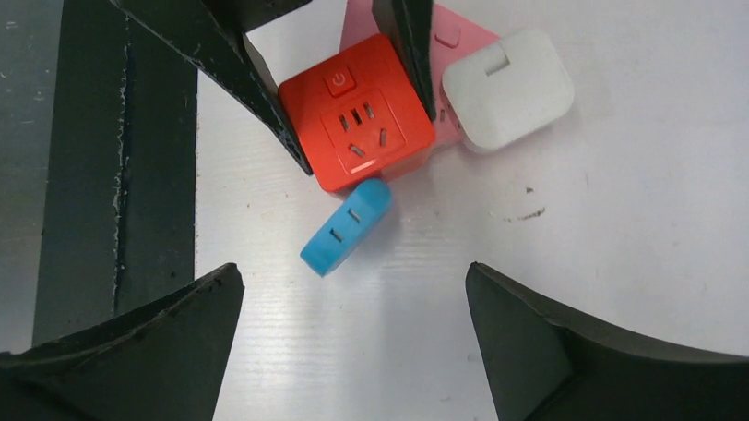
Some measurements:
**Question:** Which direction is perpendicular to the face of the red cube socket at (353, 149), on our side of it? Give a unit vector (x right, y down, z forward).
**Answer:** [-0.05, -0.11, -0.99]

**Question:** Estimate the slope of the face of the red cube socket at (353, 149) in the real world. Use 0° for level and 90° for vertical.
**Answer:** 6°

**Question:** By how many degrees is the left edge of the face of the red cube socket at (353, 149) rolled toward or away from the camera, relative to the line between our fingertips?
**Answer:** 5° away from the camera

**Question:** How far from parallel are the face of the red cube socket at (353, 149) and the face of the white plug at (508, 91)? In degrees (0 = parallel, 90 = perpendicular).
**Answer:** 5°

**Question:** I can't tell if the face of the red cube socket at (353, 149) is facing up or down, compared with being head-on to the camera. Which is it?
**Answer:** up

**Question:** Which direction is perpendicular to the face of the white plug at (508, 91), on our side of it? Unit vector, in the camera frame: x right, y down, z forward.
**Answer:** [-0.02, -0.18, -0.98]

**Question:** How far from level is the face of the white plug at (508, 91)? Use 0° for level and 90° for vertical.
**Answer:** 6°

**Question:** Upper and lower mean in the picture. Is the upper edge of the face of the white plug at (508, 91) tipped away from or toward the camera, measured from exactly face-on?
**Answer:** away from the camera

